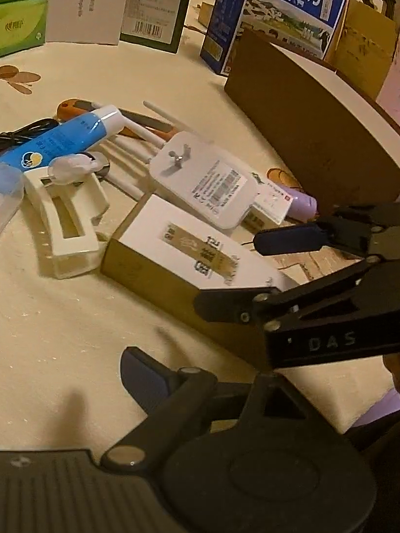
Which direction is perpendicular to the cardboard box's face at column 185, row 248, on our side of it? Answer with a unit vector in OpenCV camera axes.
x=0.41, y=-0.59, z=-0.70
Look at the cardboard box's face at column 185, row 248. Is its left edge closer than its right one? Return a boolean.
True
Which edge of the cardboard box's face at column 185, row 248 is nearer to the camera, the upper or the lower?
The lower edge
